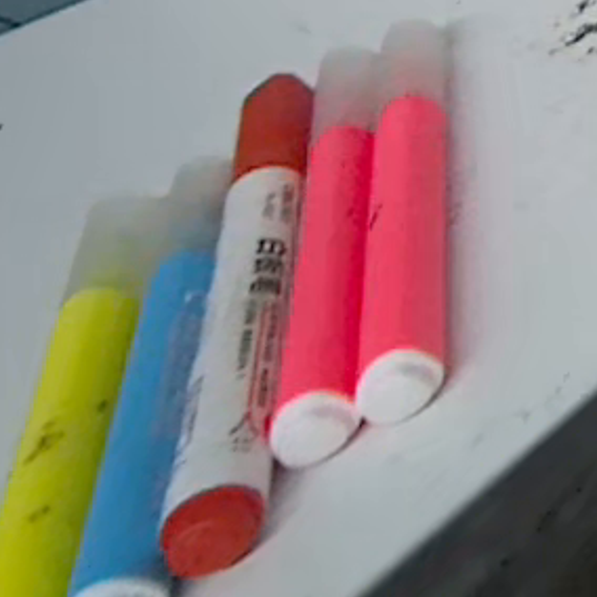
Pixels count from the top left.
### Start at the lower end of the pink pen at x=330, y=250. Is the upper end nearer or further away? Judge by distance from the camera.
Further away

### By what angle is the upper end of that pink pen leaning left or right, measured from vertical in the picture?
6 degrees right

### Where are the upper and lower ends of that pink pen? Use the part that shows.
x=352, y=50 and x=306, y=467

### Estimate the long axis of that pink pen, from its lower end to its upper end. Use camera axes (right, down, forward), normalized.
[-0.01, -0.61, 0.79]

